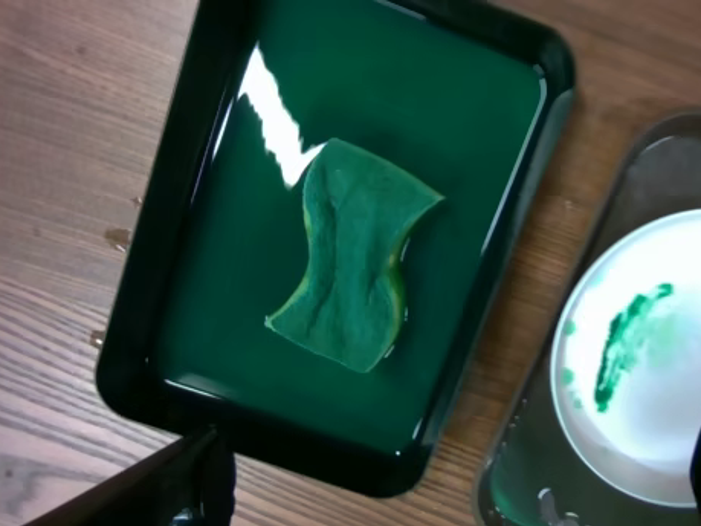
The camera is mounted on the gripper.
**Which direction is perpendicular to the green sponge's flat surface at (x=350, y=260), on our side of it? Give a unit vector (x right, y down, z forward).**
x=-0.18, y=0.14, z=-0.97

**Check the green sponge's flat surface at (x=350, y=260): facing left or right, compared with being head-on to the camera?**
Left

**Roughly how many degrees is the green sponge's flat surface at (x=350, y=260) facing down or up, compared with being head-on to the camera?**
8° down

